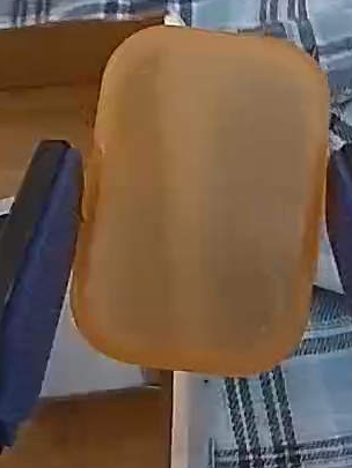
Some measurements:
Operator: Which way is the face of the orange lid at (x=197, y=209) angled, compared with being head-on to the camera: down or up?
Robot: Down.
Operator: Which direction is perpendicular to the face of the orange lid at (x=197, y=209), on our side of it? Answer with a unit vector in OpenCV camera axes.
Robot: [-0.03, 0.17, -0.98]
